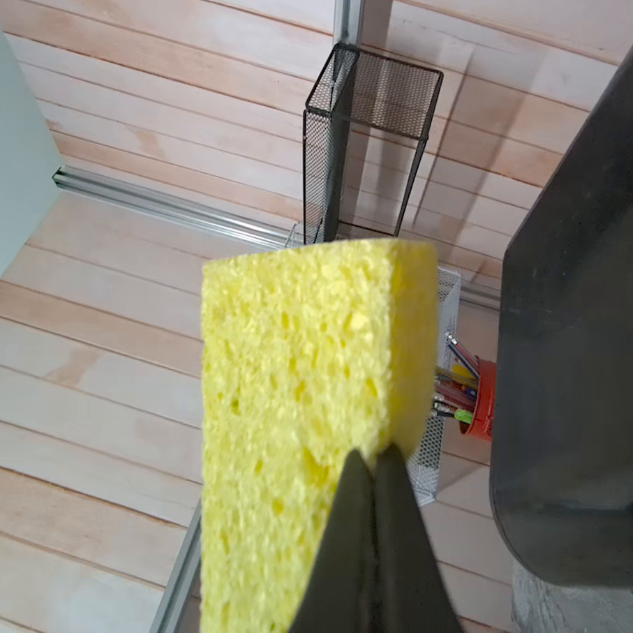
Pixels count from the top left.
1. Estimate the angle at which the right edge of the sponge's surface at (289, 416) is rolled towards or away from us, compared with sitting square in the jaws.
towards by 42 degrees
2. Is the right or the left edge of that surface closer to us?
right
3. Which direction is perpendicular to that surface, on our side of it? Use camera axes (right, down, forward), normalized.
(-0.76, 0.02, -0.65)
